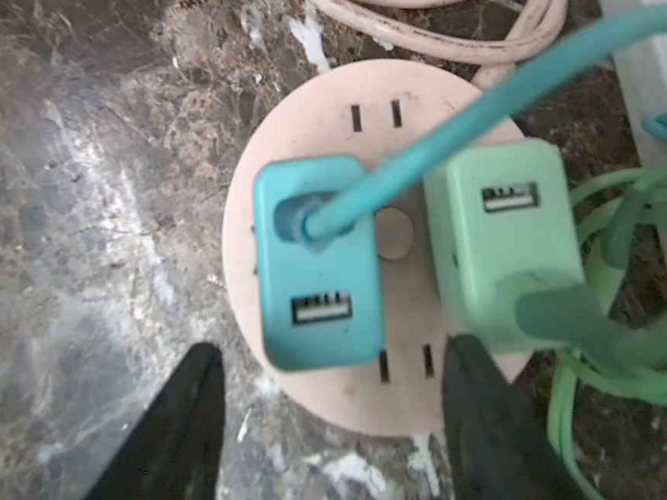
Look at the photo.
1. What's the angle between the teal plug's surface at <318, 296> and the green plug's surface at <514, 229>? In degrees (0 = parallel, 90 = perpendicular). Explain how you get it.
Normal (right, down, forward): x=0.06, y=0.14, z=-0.99
Other normal: x=0.02, y=0.09, z=-1.00
Result: 3°
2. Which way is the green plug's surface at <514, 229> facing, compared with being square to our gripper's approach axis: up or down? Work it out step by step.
Normal (right, down, forward): x=0.02, y=0.09, z=-1.00
Fingers: x=-0.01, y=-0.70, z=0.71
Result: up
